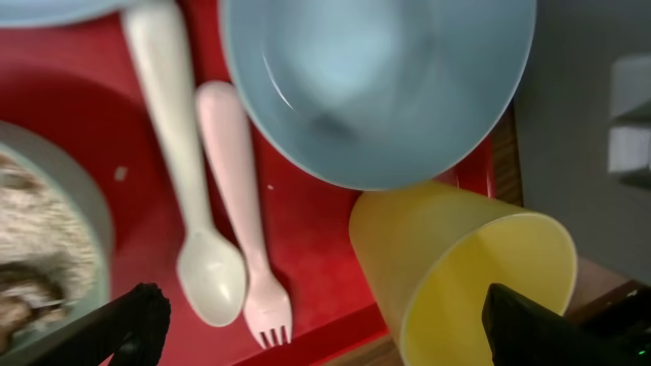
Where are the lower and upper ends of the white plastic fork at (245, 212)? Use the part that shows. (278, 345) and (213, 81)
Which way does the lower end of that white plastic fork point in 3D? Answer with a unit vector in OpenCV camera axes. x=0.13, y=0.93, z=0.35
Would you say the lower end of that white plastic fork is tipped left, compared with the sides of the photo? No
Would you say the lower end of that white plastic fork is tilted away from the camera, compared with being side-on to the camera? Yes
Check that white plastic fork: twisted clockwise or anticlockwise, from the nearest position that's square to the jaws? Anticlockwise
